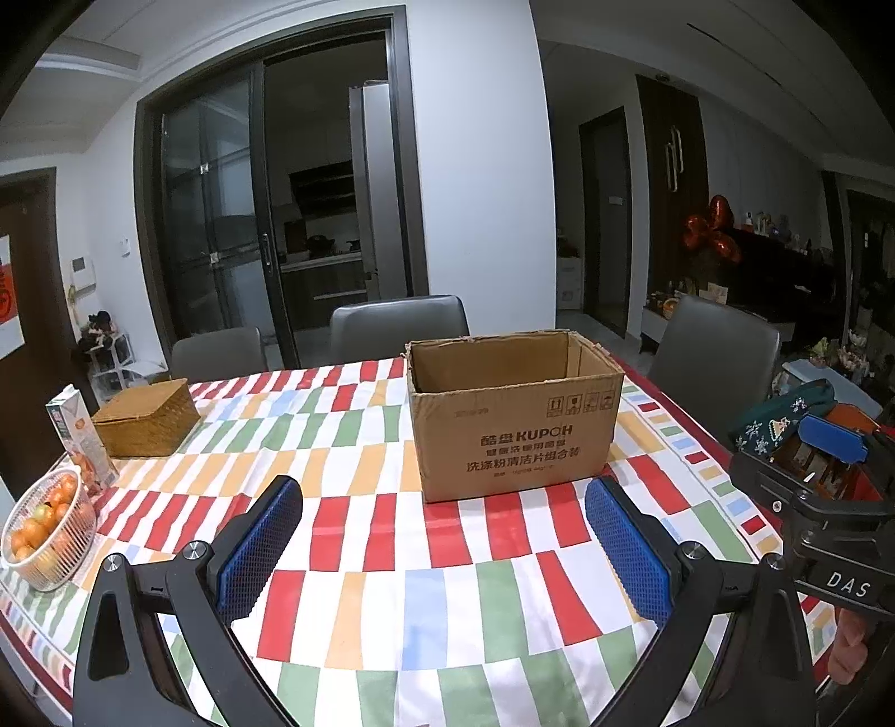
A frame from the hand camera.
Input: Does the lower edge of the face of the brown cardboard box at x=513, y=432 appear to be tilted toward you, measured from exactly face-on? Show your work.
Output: Normal (right, down, forward): (0.10, 0.42, -0.90)
Result: Nope
